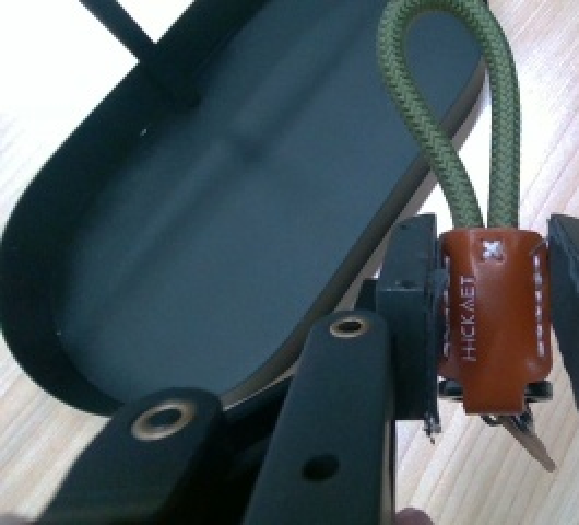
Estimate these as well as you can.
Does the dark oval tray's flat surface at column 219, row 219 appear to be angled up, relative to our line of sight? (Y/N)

Y

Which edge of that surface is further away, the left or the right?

Left

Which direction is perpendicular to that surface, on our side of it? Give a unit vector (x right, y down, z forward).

x=-0.35, y=-0.26, z=-0.90

